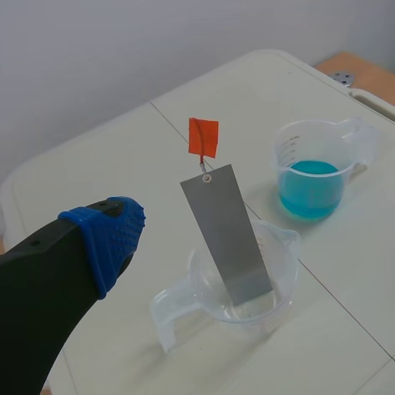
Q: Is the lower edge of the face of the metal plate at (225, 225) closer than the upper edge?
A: no
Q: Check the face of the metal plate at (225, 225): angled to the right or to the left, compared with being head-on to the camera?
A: right
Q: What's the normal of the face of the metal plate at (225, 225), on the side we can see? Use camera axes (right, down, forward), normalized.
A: (0.11, 0.33, -0.94)
